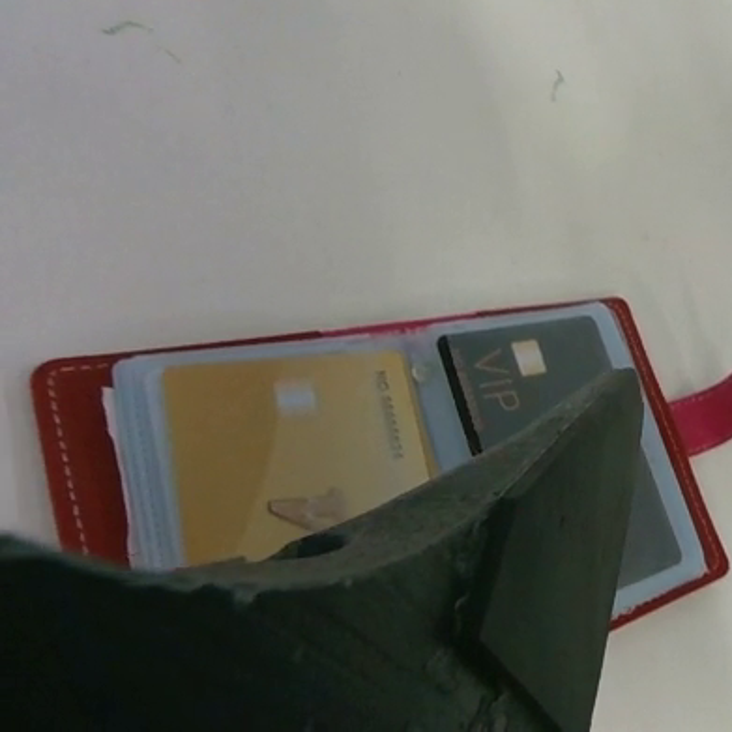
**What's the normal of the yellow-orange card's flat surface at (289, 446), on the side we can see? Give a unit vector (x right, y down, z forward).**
[0.30, -0.39, -0.87]

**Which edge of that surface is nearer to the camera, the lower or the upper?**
lower

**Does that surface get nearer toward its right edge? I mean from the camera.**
no

